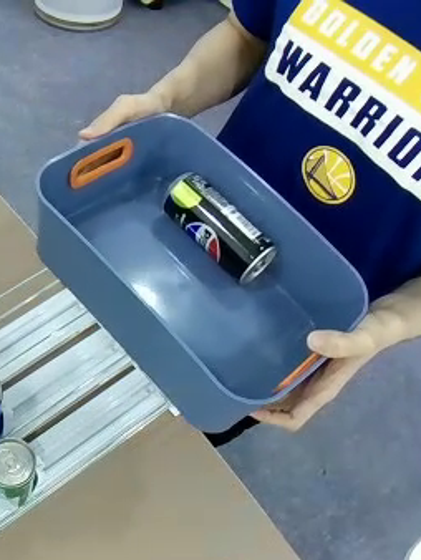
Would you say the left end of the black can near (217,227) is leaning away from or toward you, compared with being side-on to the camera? Away from me.
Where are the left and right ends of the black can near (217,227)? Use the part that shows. (172,183) and (262,271)
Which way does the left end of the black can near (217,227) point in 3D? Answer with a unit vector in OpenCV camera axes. x=-0.67, y=-0.70, z=0.26
